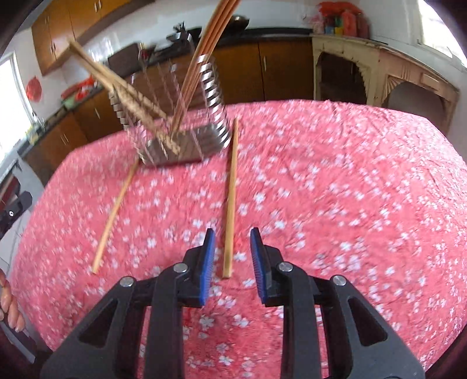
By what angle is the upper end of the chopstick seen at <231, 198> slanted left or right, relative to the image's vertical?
Right by 3°.
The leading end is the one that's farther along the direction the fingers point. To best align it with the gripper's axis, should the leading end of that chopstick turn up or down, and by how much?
Turn it down by 35°.
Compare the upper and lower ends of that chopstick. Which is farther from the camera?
Upper.
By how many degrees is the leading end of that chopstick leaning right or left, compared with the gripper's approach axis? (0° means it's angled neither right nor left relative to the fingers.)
Right by 3°.
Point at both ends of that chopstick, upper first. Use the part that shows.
<236, 118> and <226, 278>
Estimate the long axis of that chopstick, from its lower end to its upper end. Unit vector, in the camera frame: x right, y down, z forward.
(0.04, -0.76, 0.65)
